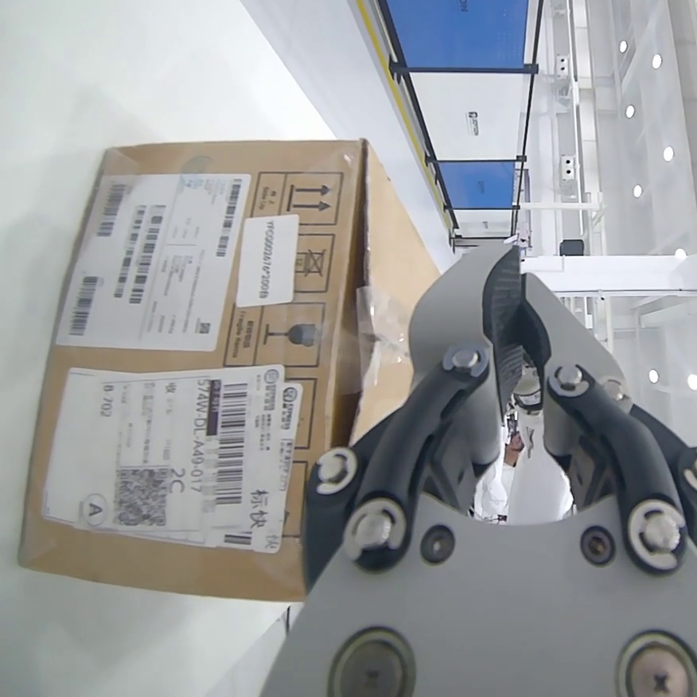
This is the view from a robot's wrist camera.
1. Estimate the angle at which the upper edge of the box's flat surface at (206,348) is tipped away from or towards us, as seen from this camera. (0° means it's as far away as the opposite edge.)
9° away
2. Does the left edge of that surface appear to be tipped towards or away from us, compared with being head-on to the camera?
away
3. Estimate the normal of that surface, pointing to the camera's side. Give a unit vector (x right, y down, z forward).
(-0.35, -0.10, -0.93)
